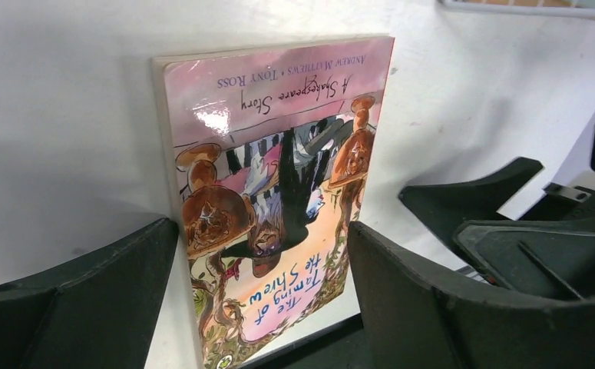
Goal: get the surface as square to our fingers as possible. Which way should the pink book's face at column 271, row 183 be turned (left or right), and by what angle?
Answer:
Turn it left by 39 deg
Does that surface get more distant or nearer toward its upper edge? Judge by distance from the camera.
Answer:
Nearer
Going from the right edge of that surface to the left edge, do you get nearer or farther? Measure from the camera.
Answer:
Nearer
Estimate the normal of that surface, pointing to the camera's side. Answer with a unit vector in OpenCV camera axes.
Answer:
(0.66, 0.42, -0.62)
